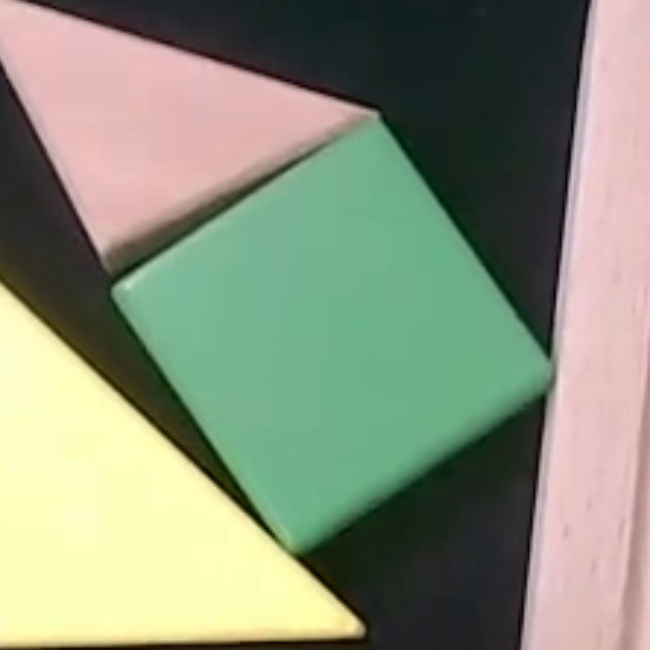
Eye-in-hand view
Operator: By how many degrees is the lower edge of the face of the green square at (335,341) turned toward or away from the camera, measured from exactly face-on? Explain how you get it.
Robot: Normal (right, down, forward): x=-0.03, y=-0.32, z=-0.95
Result: toward by 18°
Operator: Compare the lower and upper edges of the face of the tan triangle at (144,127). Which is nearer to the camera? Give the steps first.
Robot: Normal (right, down, forward): x=-0.06, y=-0.37, z=-0.93
Result: lower
